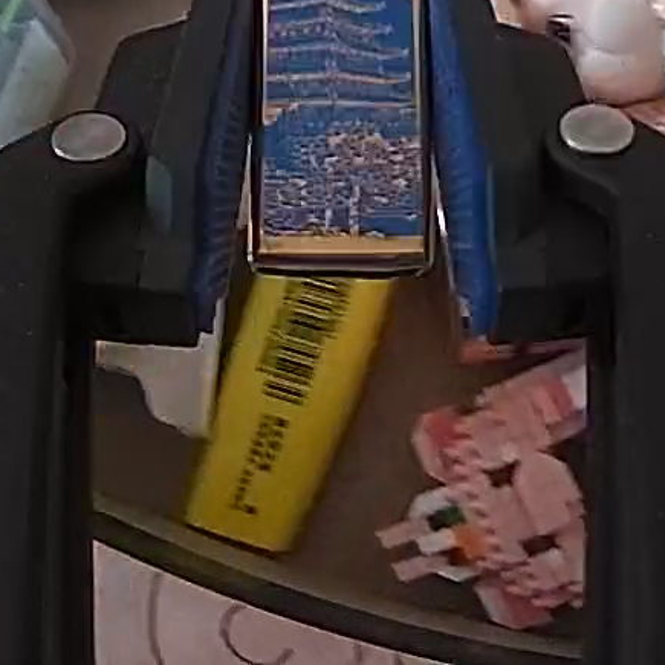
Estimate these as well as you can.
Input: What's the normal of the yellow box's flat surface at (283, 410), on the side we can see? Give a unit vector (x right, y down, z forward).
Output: (0.03, -0.03, -1.00)
